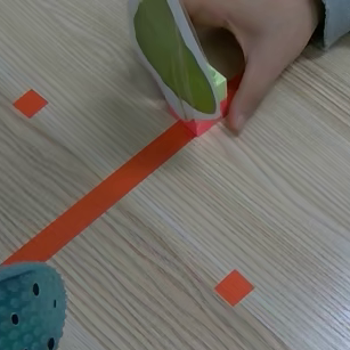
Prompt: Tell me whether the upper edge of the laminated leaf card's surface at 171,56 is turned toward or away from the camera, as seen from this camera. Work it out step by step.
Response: Normal (right, down, forward): x=-0.59, y=0.66, z=-0.47
Result: toward

